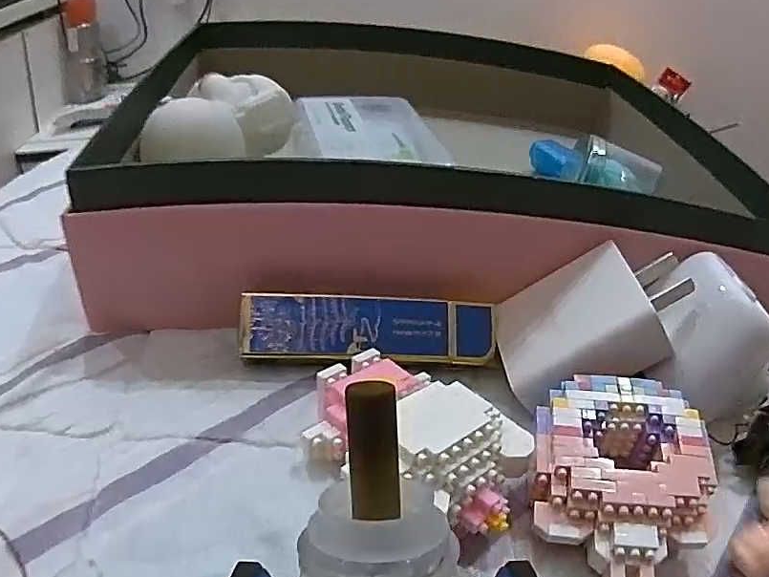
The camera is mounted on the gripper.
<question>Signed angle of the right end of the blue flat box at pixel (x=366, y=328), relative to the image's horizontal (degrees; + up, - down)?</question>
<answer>-2</answer>
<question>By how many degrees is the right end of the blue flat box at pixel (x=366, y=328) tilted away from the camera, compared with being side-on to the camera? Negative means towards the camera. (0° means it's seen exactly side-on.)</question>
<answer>8</answer>
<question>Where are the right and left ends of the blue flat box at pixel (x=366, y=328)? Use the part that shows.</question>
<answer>(x=494, y=335) and (x=237, y=326)</answer>
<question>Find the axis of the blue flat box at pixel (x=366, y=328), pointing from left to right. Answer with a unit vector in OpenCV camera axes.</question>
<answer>x=0.99, y=0.05, z=0.16</answer>
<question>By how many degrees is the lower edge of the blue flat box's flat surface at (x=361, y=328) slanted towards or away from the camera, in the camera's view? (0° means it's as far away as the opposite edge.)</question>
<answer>towards by 10°</answer>
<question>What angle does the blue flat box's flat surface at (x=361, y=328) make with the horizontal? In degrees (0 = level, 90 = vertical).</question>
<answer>40°</answer>
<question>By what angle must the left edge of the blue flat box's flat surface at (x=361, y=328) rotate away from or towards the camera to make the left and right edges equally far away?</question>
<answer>turn it away from the camera by 8°</answer>
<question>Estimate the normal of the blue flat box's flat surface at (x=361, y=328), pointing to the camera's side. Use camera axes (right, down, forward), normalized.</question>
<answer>x=0.17, y=-0.24, z=-0.96</answer>
